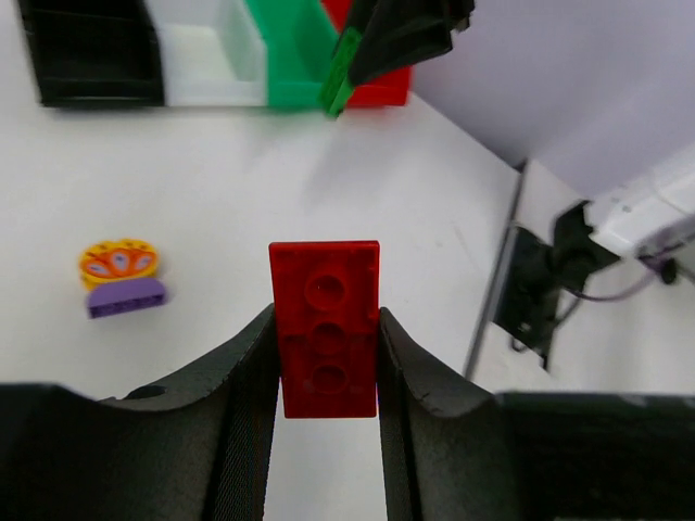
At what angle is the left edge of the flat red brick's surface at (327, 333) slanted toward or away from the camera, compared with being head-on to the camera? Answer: 3° away from the camera
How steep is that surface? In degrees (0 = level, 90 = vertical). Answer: 55°
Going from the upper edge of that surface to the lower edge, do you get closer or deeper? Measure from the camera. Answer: deeper
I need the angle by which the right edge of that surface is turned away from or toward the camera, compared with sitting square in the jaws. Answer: 0°
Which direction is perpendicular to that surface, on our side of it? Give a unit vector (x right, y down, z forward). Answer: (0.00, 0.37, -0.93)
